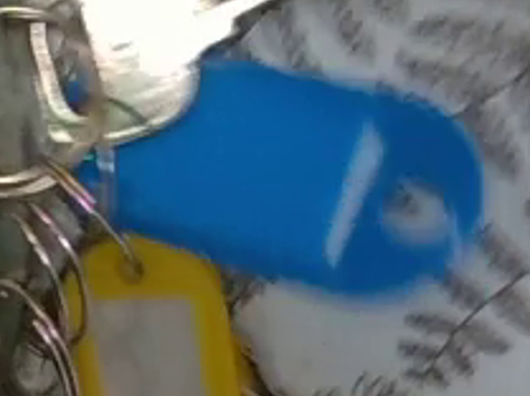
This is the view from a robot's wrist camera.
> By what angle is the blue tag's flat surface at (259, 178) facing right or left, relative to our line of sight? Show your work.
Normal (right, down, forward): x=-0.31, y=0.04, z=-0.95
Result: 18° left
